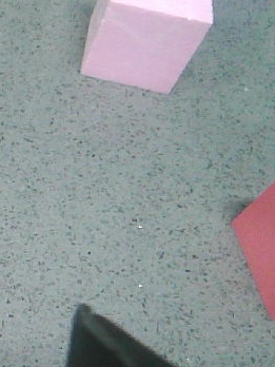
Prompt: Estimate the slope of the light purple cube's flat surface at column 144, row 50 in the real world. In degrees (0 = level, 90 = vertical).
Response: 90 degrees.

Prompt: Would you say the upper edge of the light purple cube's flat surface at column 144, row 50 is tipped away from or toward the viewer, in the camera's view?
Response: Toward.

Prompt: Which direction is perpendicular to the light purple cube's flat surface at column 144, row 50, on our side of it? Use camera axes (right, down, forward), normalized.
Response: x=-0.07, y=0.78, z=-0.62

